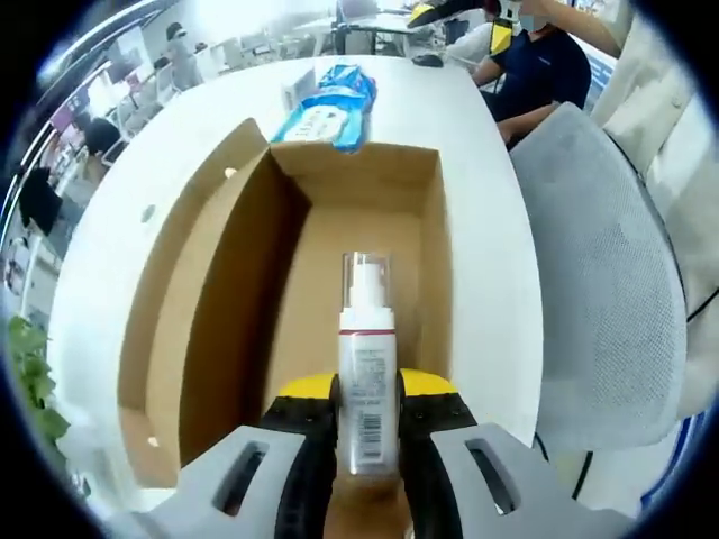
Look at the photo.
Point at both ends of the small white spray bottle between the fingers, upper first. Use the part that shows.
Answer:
(366, 251) and (369, 477)
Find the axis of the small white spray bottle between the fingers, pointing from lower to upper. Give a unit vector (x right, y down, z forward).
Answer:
x=0.00, y=-0.91, z=0.42
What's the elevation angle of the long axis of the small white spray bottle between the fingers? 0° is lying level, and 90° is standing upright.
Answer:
1°
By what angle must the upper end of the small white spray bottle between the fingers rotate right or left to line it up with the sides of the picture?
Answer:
turn it right by 1°
